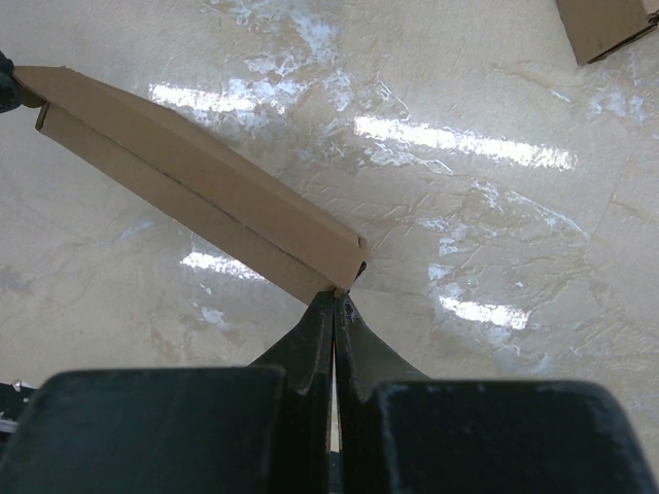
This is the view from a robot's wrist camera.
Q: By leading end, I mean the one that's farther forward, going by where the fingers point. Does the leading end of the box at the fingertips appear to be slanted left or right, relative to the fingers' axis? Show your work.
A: Ends: left column 15, row 69; right column 354, row 284
Axis, right to left (right, down, forward): x=-0.84, y=-0.54, z=-0.01
Fingers: x=0.01, y=-0.76, z=0.65
Result: Left.
